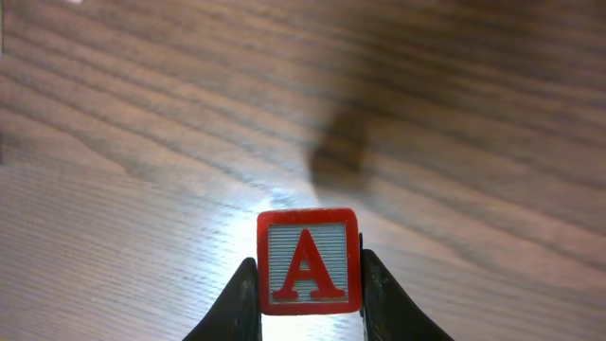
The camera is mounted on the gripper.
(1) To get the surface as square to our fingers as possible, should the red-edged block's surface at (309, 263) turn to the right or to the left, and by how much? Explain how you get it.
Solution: Normal (right, down, forward): x=-0.01, y=-0.13, z=-0.99
Fingers: x=0.00, y=-0.42, z=0.91
Result: Turn it 1 degree right
